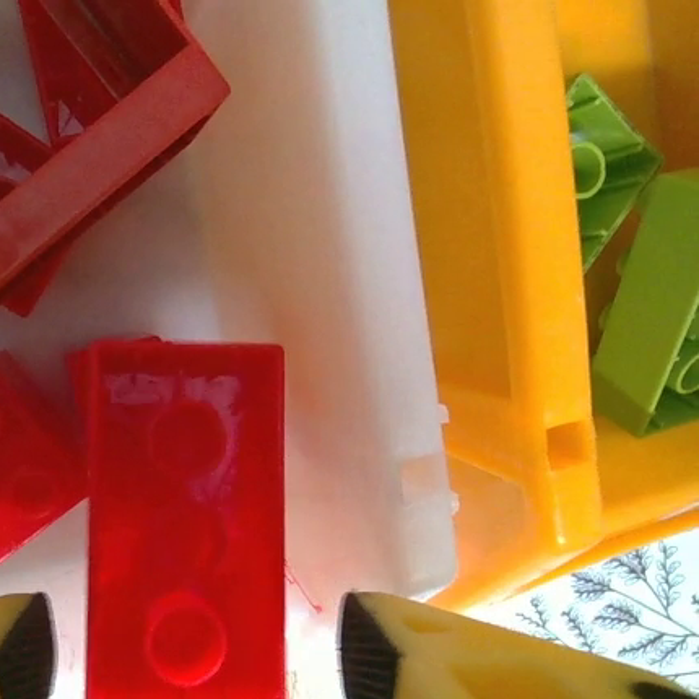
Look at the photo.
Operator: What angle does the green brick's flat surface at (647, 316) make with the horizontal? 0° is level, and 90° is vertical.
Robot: 85 degrees
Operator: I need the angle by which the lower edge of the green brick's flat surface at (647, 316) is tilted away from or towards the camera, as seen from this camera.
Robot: 10 degrees away
